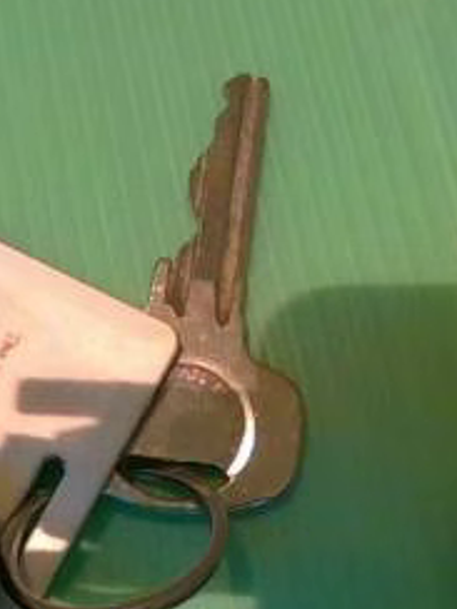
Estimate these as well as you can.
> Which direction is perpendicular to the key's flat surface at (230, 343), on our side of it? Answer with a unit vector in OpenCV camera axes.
(0.04, -0.48, -0.87)
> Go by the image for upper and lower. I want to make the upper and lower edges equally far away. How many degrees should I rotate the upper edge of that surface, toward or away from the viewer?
turn it 27° toward the viewer
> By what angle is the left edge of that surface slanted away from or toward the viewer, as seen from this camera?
3° toward the viewer
